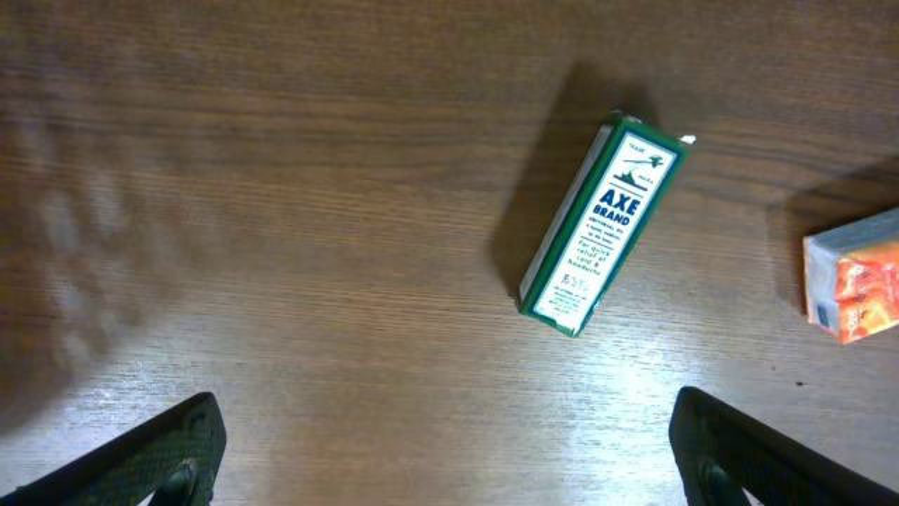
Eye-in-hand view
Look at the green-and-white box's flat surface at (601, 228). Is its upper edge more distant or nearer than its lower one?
Nearer
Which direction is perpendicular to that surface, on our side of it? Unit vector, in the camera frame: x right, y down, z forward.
x=0.03, y=0.32, z=-0.95
